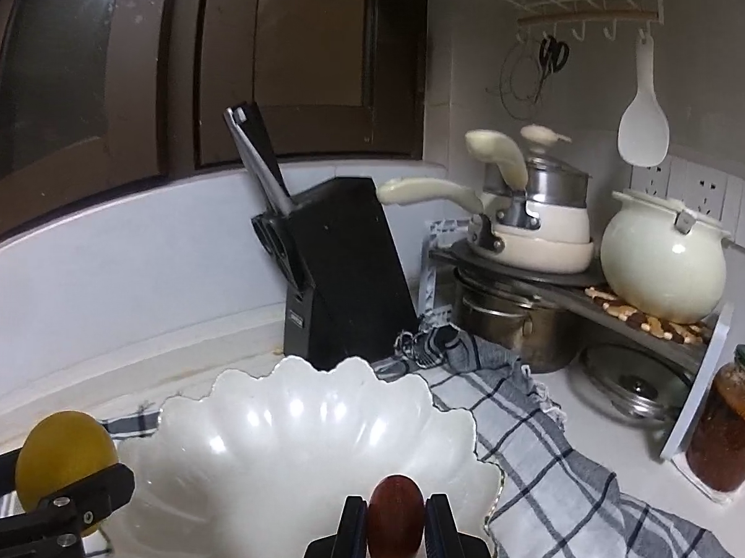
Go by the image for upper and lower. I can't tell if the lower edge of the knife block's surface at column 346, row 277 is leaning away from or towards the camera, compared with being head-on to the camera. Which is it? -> away from the camera
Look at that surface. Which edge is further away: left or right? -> the right edge
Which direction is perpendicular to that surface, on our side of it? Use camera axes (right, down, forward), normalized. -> [0.49, 0.25, -0.84]
